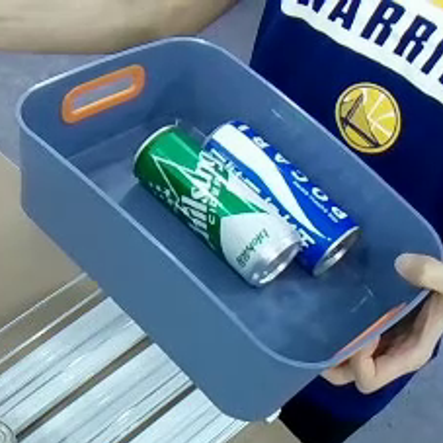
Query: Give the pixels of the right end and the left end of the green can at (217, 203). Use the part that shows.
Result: (287, 266) and (144, 142)
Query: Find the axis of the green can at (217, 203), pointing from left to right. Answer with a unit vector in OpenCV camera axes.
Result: (0.70, 0.63, -0.34)
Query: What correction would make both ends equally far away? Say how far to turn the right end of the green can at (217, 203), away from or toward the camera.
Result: turn it away from the camera by 22°
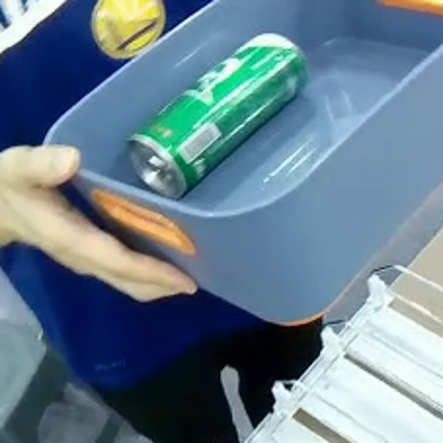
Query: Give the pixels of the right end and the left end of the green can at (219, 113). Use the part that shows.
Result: (298, 48) and (143, 182)
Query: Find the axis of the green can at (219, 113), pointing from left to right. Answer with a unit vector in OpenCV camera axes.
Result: (0.66, -0.67, 0.35)
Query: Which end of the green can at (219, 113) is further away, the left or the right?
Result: the right end
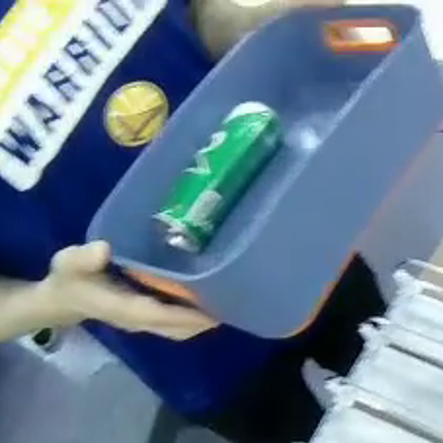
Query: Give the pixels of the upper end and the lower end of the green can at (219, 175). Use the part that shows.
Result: (271, 108) and (169, 244)
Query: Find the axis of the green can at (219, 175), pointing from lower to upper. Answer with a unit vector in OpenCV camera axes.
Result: (0.55, -0.79, 0.27)
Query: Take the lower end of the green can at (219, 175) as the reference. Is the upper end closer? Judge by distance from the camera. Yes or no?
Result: no
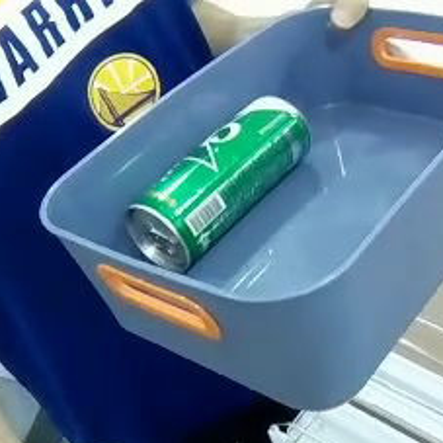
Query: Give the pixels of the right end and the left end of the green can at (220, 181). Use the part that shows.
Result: (298, 111) and (145, 254)
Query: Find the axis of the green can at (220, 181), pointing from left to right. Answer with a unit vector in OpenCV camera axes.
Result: (0.62, -0.63, 0.46)
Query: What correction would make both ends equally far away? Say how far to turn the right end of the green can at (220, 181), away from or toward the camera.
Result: turn it toward the camera by 31°
